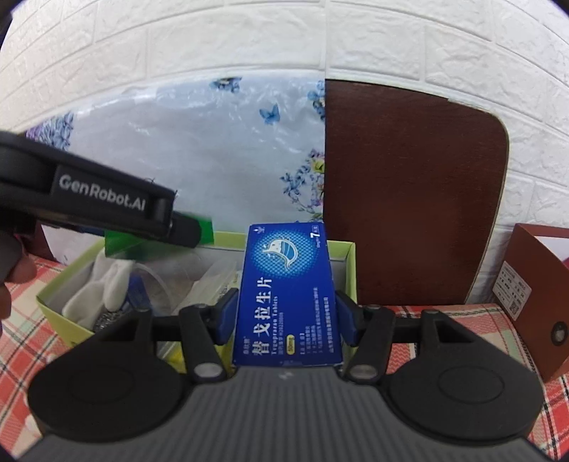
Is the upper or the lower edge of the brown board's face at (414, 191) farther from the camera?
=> lower
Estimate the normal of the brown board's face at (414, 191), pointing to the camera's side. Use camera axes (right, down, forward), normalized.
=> (-0.12, 0.41, -0.90)
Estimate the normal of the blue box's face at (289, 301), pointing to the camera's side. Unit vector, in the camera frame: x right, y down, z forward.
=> (-0.08, -0.76, -0.65)
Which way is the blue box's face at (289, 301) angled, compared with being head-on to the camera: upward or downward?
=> up
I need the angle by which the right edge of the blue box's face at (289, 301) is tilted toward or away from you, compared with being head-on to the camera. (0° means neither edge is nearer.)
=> 5 degrees toward
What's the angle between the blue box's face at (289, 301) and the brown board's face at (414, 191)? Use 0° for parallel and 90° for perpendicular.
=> 74 degrees
